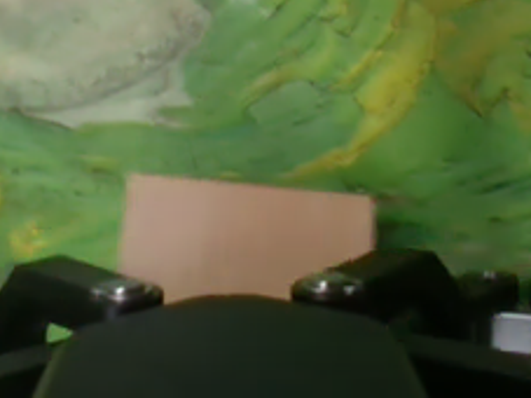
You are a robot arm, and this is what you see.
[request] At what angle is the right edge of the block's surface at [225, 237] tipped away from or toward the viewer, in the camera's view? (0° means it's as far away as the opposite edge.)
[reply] 1° away
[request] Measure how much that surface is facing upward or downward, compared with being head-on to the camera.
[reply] 2° up
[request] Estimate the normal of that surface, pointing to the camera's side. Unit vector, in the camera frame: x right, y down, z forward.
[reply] x=0.05, y=-0.08, z=-1.00
